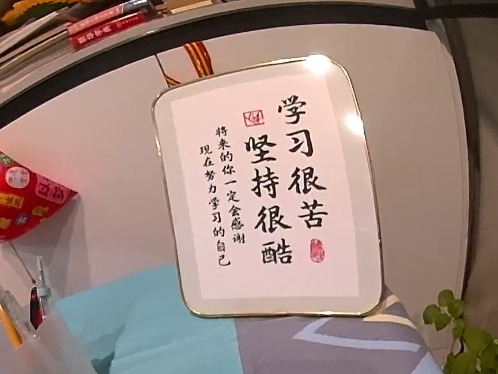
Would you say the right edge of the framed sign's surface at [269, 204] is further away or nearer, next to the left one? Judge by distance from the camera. Nearer.
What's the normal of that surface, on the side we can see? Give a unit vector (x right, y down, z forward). (-0.27, -0.12, -0.96)
